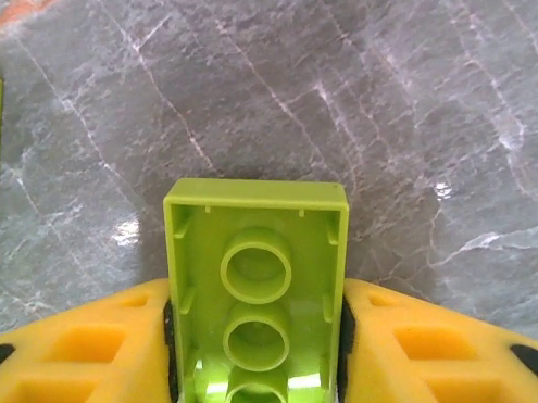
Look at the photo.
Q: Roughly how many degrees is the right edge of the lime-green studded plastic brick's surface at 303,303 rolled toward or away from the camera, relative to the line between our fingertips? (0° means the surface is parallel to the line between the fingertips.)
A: 5° toward
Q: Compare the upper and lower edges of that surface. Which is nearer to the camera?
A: upper
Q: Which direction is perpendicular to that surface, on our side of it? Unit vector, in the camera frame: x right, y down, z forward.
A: [-0.06, 0.42, -0.91]
